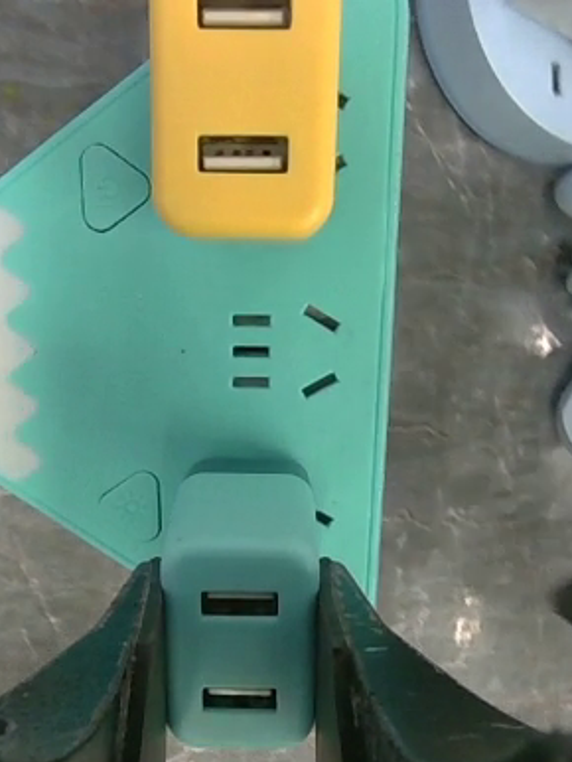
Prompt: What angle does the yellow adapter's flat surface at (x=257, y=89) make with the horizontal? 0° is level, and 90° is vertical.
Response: 17°

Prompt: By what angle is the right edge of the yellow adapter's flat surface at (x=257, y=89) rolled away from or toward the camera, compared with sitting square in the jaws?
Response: 3° toward

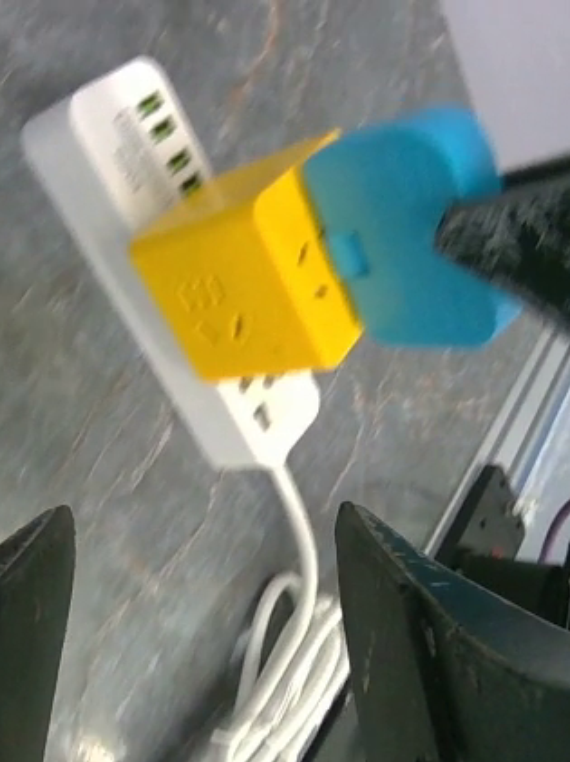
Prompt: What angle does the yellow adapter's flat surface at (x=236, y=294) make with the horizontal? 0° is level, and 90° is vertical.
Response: 89°

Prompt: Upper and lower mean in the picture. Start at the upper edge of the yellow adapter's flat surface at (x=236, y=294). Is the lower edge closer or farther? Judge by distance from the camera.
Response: farther

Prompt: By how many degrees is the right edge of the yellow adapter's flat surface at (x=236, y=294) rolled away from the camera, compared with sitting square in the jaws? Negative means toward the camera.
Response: -34

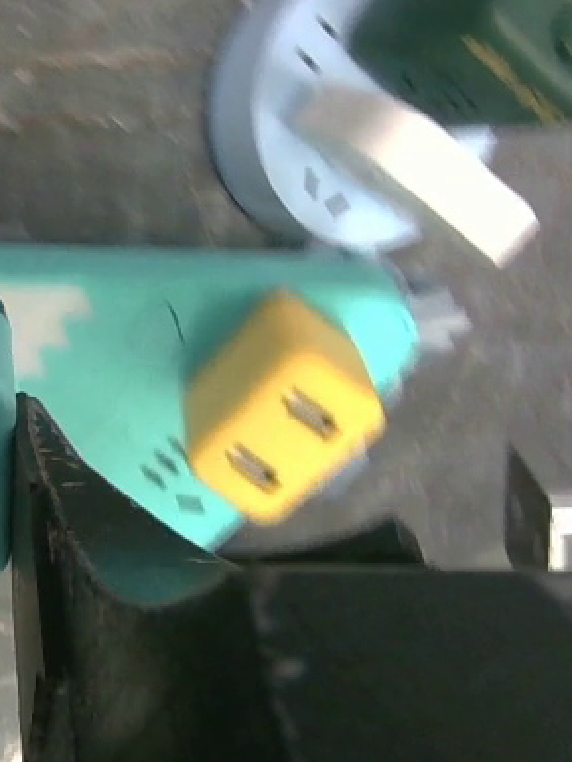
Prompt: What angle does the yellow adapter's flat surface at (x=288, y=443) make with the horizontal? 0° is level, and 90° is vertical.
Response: 31°

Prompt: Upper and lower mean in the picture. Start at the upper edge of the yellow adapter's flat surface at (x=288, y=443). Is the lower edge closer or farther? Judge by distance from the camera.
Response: farther

